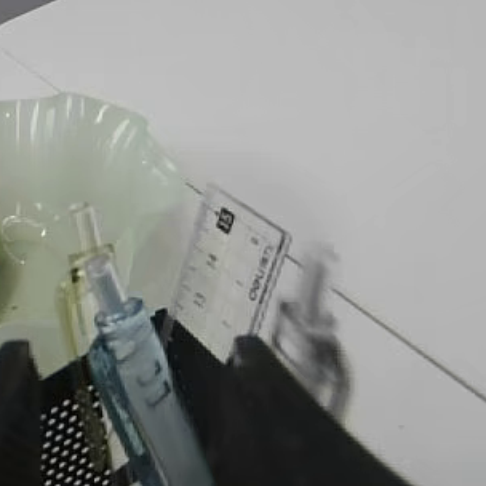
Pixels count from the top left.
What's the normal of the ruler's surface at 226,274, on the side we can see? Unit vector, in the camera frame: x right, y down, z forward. (-0.70, 0.04, -0.71)
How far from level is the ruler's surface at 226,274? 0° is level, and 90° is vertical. 59 degrees
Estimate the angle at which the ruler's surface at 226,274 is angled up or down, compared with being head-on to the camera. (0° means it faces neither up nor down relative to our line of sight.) 6 degrees down
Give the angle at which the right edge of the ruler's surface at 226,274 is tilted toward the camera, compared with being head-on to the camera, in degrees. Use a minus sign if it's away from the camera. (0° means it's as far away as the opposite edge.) 46
